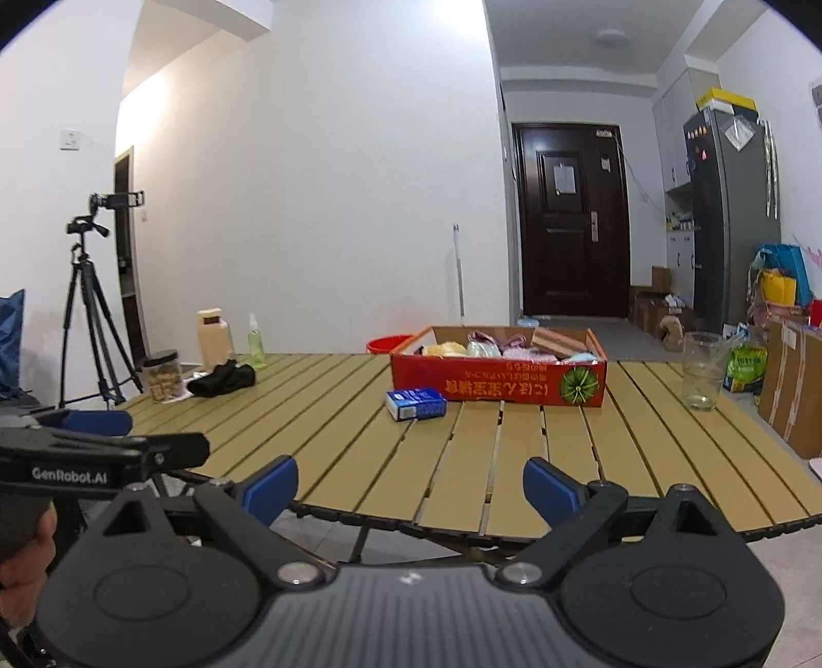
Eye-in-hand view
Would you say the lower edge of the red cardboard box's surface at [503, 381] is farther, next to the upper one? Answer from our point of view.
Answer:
yes
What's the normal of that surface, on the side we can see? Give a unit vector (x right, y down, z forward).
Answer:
(-0.32, 0.26, -0.91)
